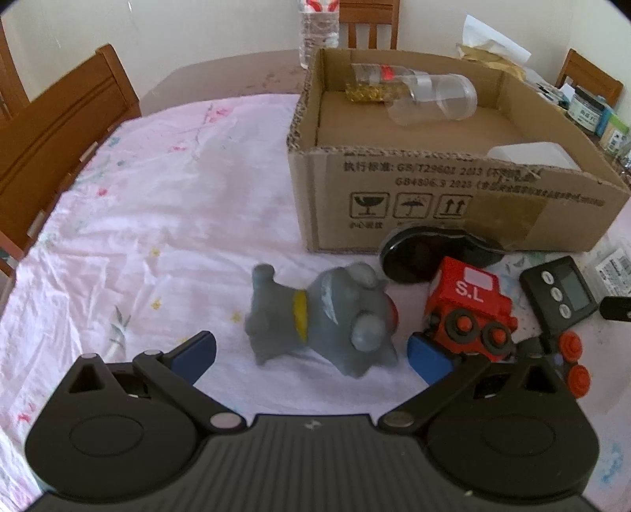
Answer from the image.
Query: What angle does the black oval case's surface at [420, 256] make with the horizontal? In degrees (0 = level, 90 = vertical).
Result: 74°
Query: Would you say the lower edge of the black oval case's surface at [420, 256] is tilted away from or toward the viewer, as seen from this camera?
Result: away from the viewer
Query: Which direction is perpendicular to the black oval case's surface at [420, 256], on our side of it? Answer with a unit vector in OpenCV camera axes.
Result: (0.04, 0.61, -0.79)
